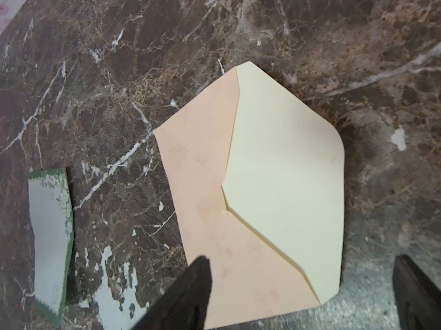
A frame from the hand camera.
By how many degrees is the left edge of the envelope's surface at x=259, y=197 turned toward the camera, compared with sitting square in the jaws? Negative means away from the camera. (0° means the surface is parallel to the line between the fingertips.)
-29
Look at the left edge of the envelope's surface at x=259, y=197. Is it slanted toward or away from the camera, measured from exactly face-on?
away
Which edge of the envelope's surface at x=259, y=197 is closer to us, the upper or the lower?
upper
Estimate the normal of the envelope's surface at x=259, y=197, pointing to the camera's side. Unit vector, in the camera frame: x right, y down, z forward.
[-0.71, 0.15, -0.68]
